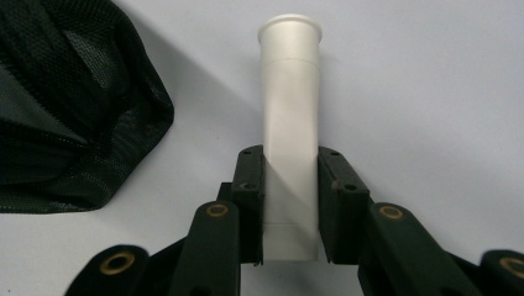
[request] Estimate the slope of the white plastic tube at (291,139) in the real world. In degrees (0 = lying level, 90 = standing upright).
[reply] 7 deg
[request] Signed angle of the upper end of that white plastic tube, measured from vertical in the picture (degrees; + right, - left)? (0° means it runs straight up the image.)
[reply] 1
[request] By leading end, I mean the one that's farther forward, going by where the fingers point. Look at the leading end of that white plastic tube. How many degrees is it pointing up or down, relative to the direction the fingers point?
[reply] up by 65 deg
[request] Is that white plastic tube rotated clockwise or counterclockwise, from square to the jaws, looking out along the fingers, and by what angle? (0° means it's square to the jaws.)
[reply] clockwise by 1 deg
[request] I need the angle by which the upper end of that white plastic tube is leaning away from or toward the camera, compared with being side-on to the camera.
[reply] away by 11 deg
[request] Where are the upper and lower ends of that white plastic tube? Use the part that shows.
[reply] (292,14) and (289,260)
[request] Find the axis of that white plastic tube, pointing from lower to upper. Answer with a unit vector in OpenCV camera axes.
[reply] [0.02, -0.99, 0.12]
